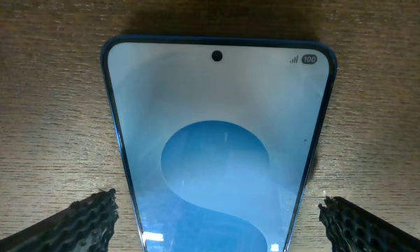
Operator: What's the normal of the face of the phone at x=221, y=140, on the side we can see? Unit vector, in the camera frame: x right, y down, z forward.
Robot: (-0.08, 0.46, -0.89)
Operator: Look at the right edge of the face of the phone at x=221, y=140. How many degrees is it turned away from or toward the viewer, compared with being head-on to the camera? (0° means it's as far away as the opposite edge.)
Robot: 2 degrees toward the viewer
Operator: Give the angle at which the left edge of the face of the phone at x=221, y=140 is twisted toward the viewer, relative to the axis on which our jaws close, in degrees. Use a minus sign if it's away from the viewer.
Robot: -1
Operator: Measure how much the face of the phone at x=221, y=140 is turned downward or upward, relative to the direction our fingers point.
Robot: 1 degree downward
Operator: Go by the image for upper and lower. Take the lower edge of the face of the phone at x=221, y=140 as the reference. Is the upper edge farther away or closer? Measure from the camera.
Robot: Closer
